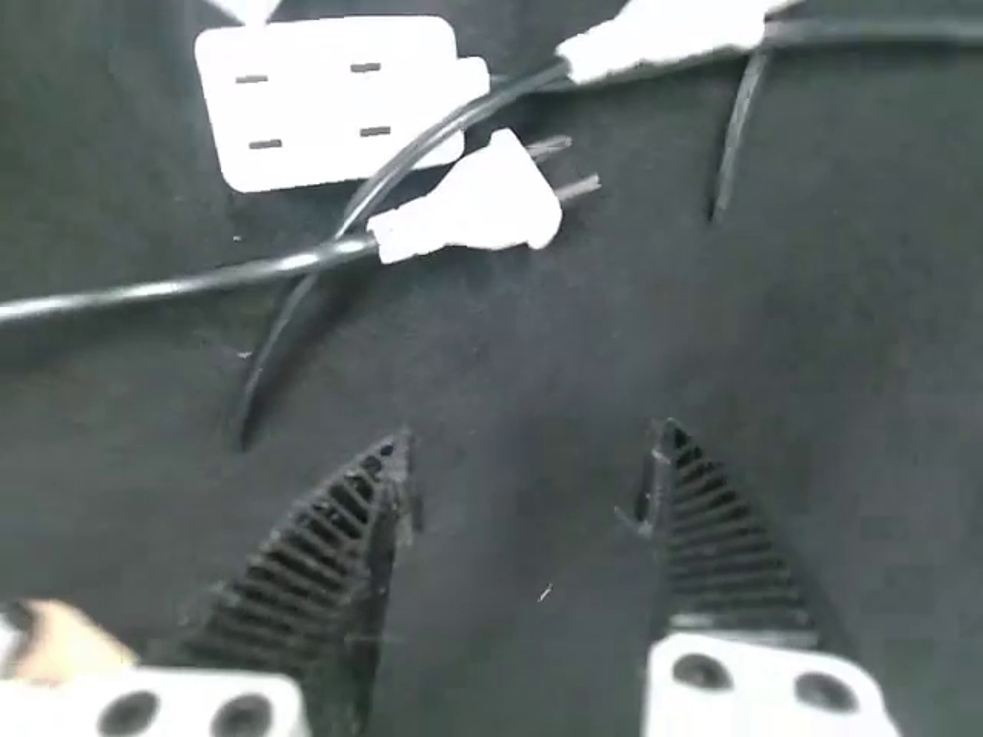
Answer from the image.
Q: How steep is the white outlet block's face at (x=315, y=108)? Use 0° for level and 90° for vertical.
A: 2°.
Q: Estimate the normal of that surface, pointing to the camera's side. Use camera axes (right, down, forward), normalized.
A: x=0.18, y=0.29, z=-0.94
